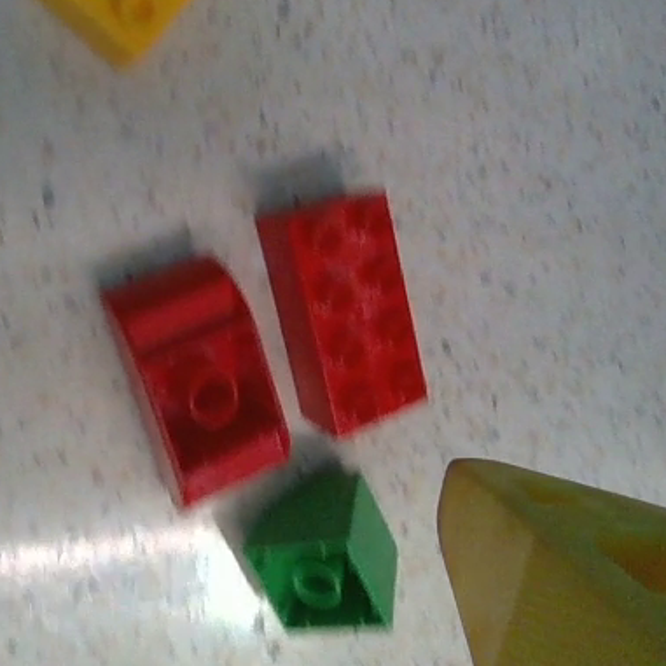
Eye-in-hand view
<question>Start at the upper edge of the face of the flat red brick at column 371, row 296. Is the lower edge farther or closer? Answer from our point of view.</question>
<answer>Farther.</answer>
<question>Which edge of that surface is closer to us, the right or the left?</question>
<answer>The left edge.</answer>
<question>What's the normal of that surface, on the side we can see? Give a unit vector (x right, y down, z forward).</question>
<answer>[0.50, 0.17, -0.85]</answer>
